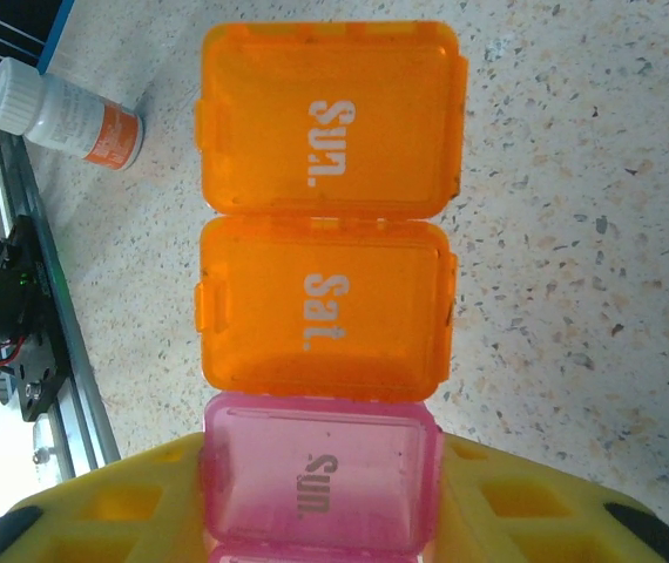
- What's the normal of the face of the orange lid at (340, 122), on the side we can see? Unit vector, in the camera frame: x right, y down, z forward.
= [-0.07, 0.10, -0.99]
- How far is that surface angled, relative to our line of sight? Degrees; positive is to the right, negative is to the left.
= -4
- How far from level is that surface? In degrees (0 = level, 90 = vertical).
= 37°.
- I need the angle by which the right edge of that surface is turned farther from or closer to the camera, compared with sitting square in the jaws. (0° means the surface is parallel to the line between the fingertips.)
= 6° closer to the camera.
